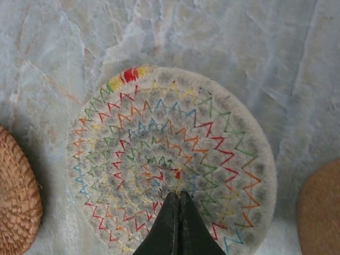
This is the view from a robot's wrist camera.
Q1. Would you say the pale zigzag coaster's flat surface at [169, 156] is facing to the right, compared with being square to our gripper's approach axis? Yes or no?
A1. no

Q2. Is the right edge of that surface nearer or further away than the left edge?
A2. nearer

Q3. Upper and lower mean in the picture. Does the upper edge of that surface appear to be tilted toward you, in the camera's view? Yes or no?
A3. yes

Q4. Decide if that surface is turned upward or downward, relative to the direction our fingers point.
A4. upward

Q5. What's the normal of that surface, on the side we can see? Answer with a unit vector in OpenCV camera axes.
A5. (-0.41, 0.17, -0.90)

